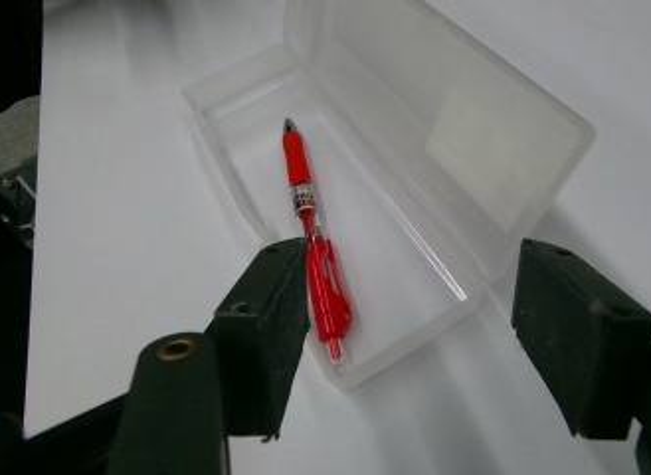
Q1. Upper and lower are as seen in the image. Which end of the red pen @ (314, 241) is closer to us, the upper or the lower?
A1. the lower end

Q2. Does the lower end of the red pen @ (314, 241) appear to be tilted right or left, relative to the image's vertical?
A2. right

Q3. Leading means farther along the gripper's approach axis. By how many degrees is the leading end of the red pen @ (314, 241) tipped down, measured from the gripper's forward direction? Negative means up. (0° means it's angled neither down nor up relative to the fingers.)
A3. -39

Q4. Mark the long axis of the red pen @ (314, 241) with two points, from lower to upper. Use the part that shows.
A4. (344, 361) and (285, 119)

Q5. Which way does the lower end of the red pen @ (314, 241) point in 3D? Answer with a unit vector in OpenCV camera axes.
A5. (0.21, 0.81, -0.55)

